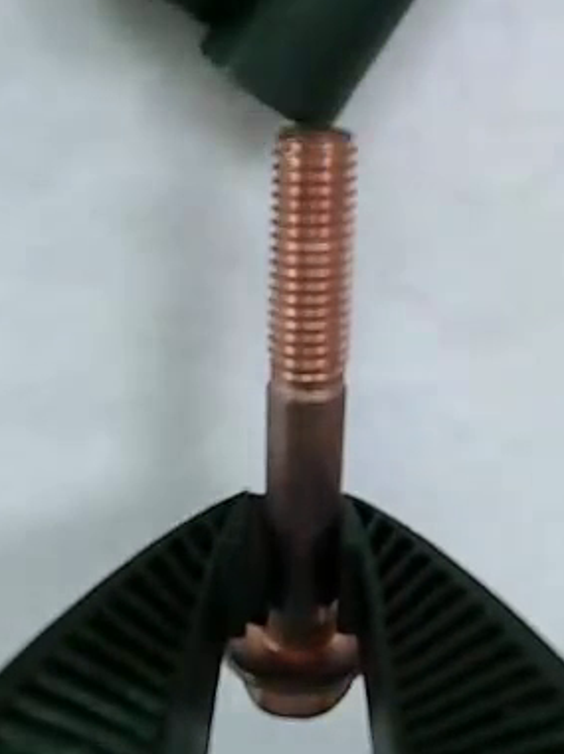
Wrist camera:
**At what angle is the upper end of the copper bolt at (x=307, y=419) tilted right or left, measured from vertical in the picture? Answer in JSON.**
{"direction": "right", "degrees": 2}

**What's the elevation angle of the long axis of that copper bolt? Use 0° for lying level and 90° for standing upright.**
1 degree

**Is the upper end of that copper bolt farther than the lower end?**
No

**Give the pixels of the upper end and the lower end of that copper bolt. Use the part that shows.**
(x=318, y=128) and (x=296, y=715)

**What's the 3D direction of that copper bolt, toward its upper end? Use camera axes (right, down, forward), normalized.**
x=0.03, y=-0.93, z=-0.36

